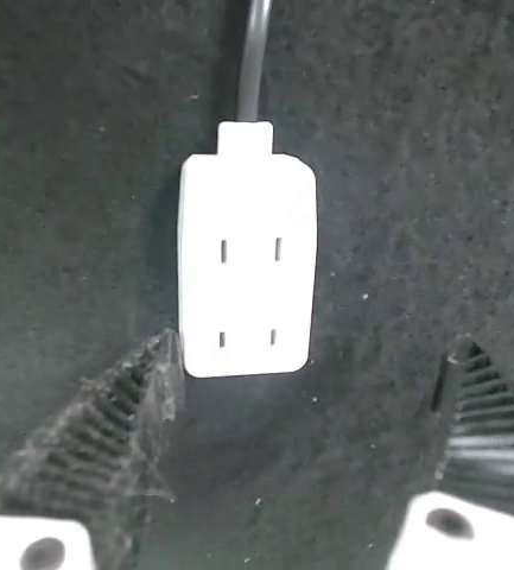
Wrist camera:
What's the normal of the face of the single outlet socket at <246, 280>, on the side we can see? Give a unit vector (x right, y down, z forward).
(0.18, 0.29, -0.94)

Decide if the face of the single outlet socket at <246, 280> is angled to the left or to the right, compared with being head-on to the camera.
to the right

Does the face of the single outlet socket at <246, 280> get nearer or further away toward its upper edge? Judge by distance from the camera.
nearer

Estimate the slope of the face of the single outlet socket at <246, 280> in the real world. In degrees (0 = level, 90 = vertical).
4 degrees

